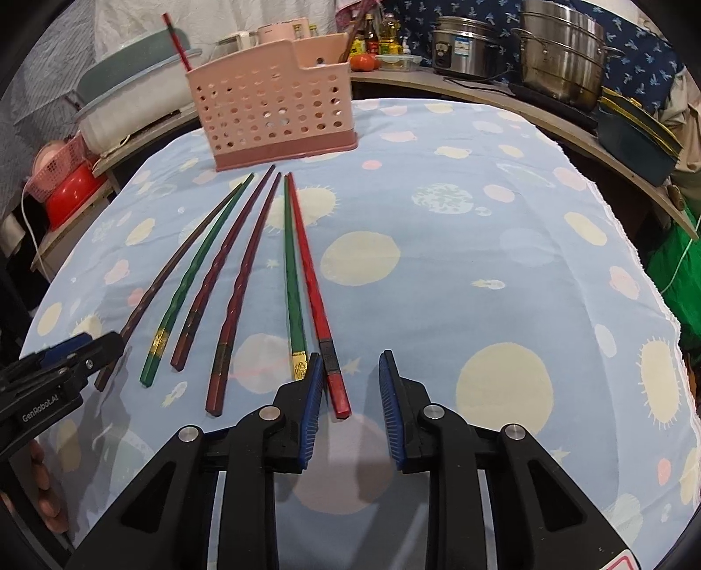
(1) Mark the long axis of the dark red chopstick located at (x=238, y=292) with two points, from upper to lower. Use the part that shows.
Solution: (x=279, y=172) and (x=213, y=415)
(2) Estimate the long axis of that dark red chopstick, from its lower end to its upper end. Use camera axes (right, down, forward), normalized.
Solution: x=-0.03, y=-0.76, z=0.65
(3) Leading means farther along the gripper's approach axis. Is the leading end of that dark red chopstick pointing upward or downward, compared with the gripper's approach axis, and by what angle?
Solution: up by 37°
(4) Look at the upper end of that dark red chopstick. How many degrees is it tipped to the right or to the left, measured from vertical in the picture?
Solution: right by 15°
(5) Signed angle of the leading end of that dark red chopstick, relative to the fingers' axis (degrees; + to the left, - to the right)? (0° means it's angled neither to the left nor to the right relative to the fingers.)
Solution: 3
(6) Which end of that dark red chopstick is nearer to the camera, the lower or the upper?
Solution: lower
